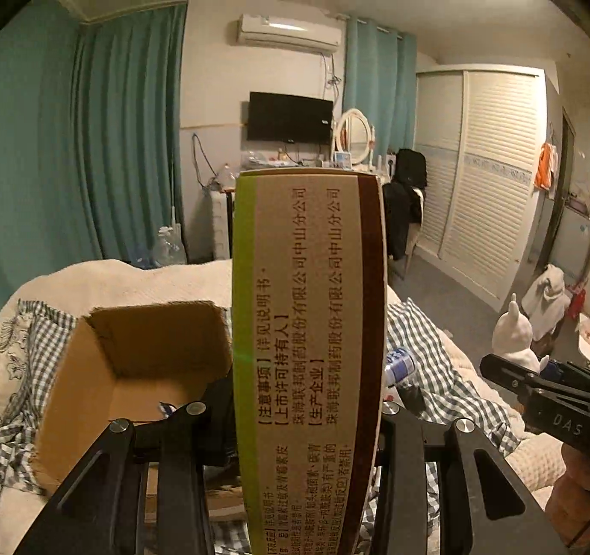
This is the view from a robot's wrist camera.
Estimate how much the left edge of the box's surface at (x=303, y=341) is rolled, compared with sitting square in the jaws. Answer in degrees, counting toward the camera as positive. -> -4
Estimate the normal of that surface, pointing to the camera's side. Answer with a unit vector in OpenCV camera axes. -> [-0.04, -0.08, -1.00]
